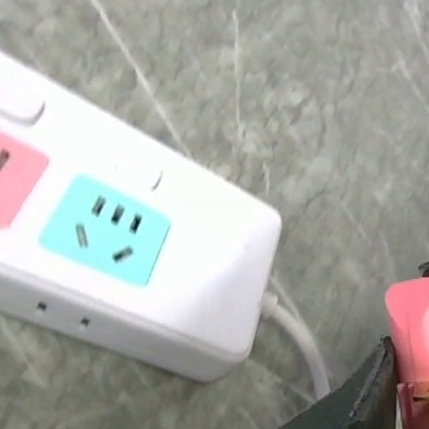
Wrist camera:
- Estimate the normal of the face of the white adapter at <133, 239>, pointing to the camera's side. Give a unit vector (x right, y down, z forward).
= (0.44, -0.49, -0.76)
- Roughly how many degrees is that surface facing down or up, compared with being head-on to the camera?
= 29° up
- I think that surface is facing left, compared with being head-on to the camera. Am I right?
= no
